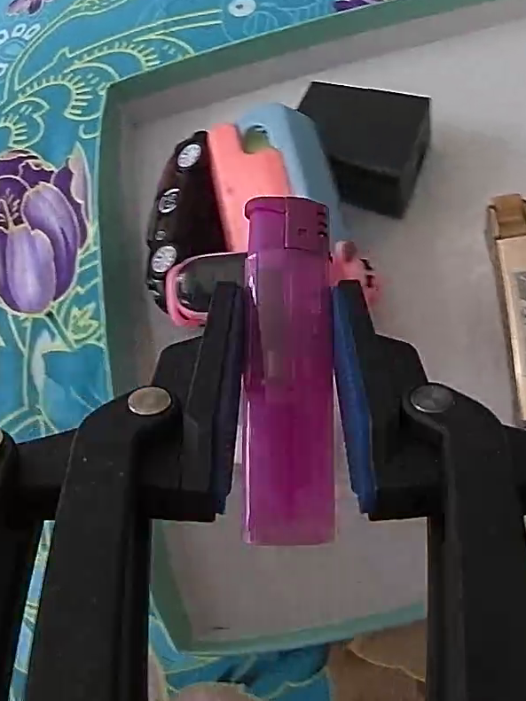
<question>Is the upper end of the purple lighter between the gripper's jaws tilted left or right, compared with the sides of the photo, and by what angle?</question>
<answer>left by 1 deg</answer>
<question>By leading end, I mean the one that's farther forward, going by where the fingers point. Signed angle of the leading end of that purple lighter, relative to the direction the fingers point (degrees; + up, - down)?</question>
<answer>52</answer>
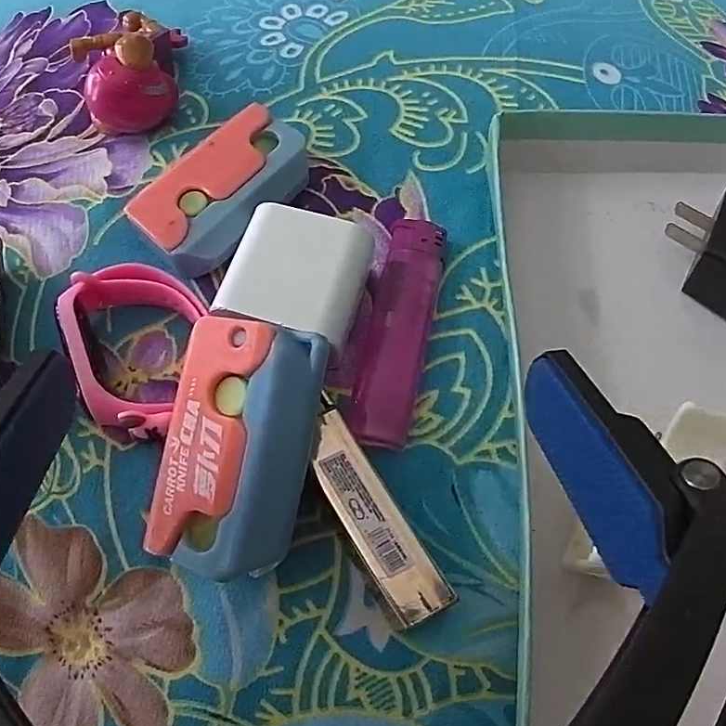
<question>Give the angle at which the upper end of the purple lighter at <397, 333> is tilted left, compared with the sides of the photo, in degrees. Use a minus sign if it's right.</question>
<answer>-12</answer>
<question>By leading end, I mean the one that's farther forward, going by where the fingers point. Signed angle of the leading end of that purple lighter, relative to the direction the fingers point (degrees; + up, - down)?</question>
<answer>41</answer>
